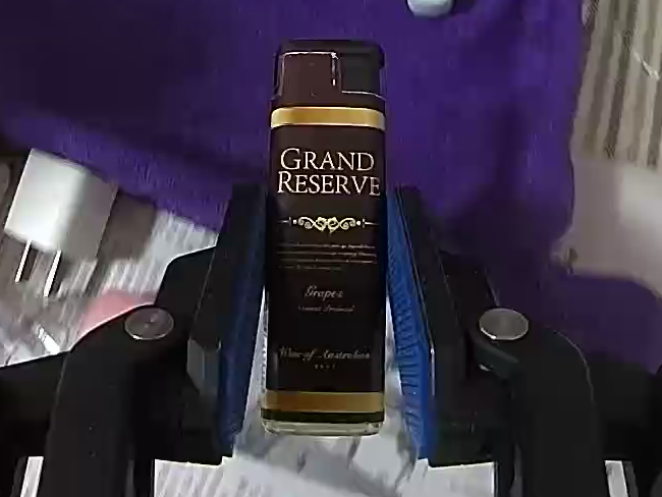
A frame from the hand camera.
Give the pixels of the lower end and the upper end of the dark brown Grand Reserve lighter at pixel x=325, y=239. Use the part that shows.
x=320, y=435 and x=330, y=41
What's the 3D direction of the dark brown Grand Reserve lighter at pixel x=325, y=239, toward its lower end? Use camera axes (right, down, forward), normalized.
(-0.02, 0.99, -0.10)
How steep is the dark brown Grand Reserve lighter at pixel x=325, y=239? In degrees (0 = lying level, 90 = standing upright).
5°
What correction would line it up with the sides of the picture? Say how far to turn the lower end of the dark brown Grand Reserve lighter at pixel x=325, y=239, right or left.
turn it 1° right
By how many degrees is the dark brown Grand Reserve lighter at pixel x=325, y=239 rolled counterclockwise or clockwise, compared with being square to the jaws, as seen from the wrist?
2° clockwise
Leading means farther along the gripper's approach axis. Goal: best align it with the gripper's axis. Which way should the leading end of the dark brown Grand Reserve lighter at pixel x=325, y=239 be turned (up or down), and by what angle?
turn it 51° down
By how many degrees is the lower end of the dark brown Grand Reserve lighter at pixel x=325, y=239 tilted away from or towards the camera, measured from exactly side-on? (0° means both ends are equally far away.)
7° towards
